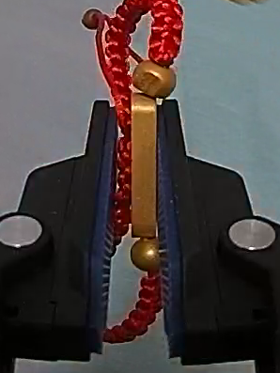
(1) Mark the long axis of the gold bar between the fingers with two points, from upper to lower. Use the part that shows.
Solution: (x=144, y=92) and (x=143, y=238)
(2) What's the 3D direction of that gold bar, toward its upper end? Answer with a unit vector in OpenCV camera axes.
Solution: [0.00, -0.94, -0.35]
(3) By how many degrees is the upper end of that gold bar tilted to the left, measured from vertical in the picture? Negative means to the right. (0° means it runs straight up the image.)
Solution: 0
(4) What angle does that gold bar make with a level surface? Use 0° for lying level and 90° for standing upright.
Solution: 39 degrees
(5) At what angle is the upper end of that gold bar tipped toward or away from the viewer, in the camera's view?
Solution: 19 degrees toward the viewer
